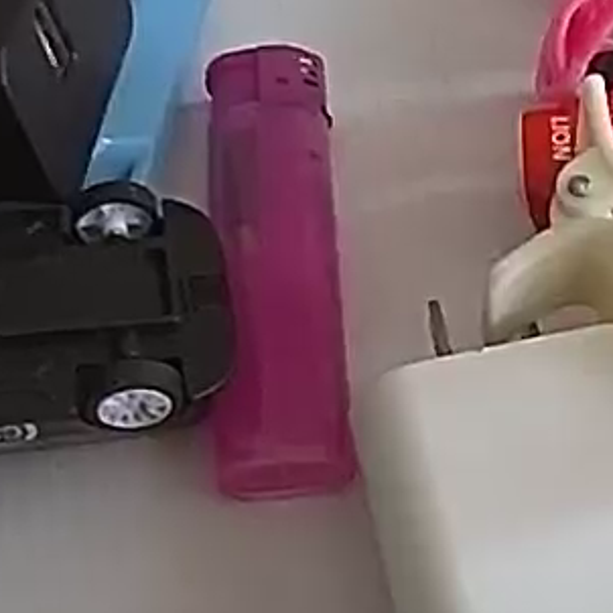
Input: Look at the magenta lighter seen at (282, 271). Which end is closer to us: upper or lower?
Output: lower
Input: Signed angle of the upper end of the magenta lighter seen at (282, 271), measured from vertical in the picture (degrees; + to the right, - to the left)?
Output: -2
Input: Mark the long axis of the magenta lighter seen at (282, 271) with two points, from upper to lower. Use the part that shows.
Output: (278, 44) and (290, 498)
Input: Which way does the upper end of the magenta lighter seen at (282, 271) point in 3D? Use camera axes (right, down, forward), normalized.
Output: [-0.04, -0.83, 0.55]
